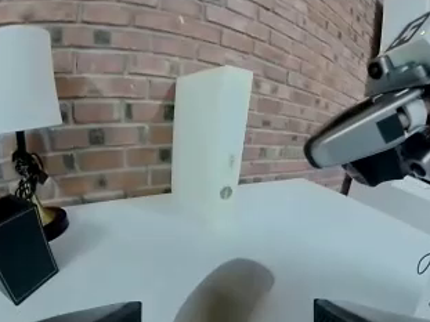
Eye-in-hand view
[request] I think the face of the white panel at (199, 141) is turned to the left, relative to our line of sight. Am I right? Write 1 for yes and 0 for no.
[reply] 1
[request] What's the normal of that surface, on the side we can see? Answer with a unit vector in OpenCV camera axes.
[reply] x=-0.85, y=0.03, z=-0.53
